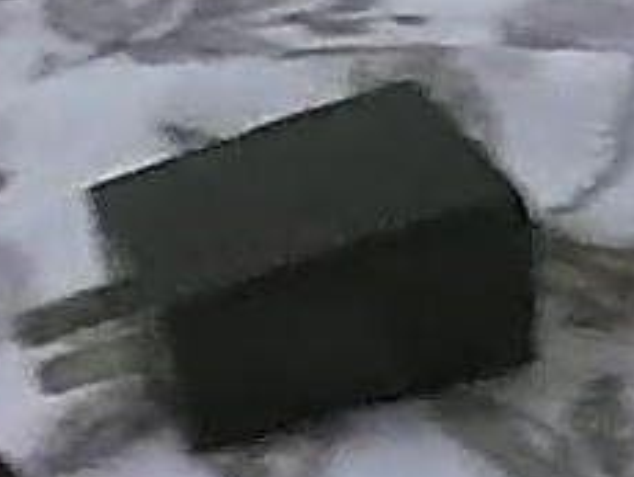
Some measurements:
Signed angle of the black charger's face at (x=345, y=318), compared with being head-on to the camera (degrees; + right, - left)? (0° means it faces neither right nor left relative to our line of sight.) 21
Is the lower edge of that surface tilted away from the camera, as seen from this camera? Yes.
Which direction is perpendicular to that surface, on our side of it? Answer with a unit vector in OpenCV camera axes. (0.31, 0.44, -0.85)
